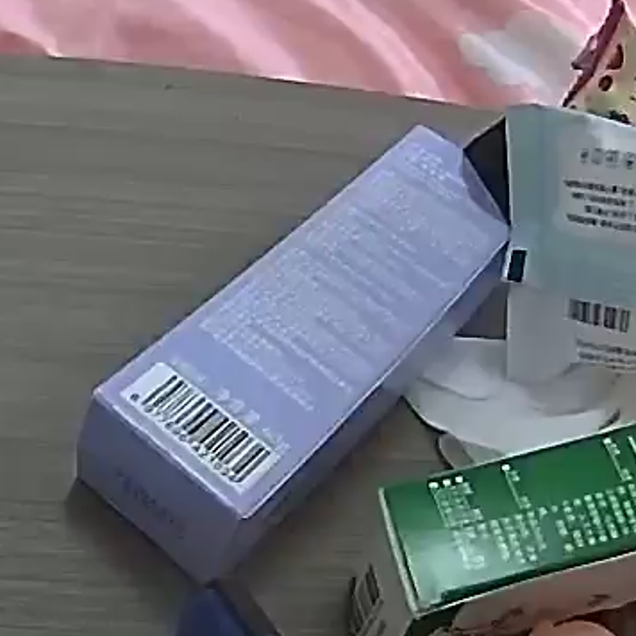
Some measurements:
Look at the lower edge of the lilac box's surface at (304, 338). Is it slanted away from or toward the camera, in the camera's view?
Toward the camera.
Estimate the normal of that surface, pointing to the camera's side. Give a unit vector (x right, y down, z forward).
(0.28, -0.66, -0.69)
